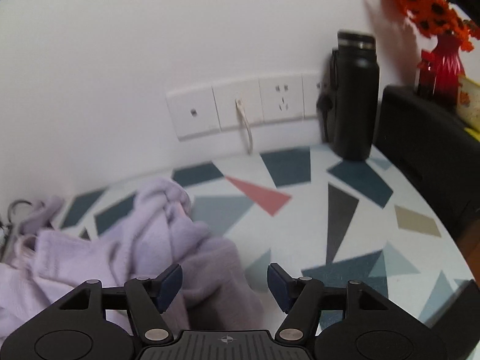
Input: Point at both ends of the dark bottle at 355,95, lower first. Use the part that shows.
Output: 353,160 and 350,31
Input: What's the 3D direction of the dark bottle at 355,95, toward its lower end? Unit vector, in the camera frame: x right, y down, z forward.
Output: [0.19, 0.81, 0.55]
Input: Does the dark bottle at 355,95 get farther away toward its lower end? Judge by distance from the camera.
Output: Yes
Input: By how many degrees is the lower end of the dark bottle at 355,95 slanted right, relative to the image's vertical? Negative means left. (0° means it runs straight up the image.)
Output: 1
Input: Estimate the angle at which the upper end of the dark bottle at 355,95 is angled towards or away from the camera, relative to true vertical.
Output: 1 degree away from the camera
